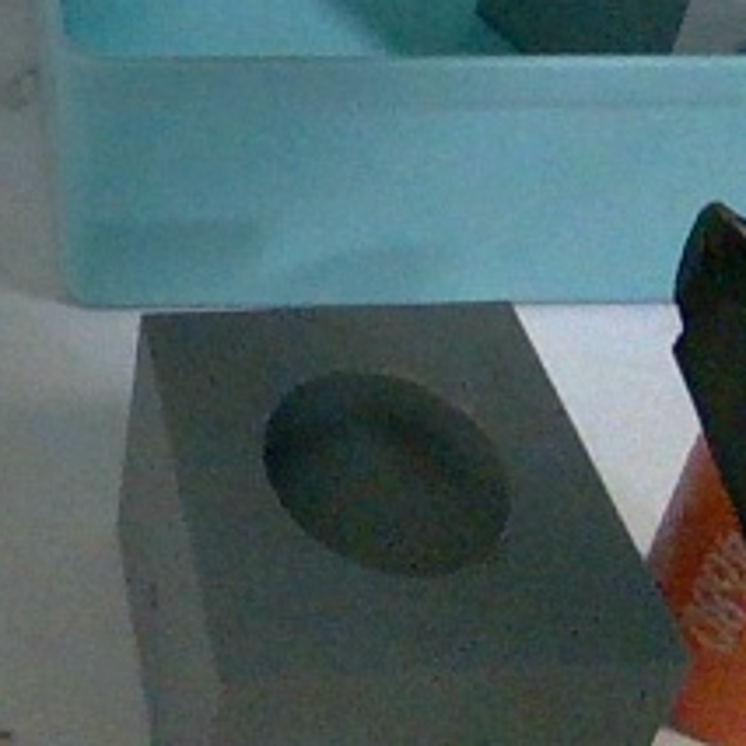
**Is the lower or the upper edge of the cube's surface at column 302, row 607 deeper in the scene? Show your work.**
Normal (right, down, forward): x=0.20, y=-0.66, z=-0.73
Result: Upper

